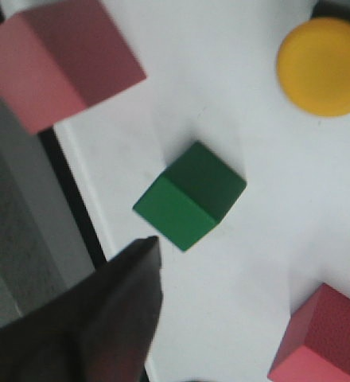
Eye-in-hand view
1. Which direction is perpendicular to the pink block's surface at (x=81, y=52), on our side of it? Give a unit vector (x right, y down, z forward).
[0.71, -0.18, -0.68]
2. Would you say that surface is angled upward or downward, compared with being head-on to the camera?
Up
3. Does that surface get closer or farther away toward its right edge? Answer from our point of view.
Farther away
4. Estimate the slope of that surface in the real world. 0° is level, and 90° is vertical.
89 degrees
